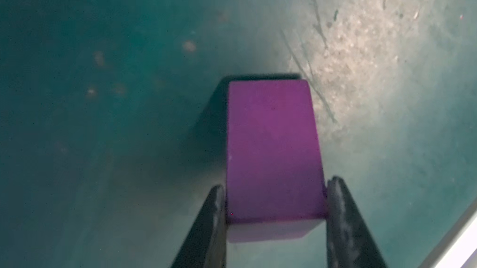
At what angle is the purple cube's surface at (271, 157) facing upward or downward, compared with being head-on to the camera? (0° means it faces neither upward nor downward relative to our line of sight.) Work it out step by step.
Normal (right, down, forward): [-0.04, -0.35, -0.93]
Result: Up by 17°.
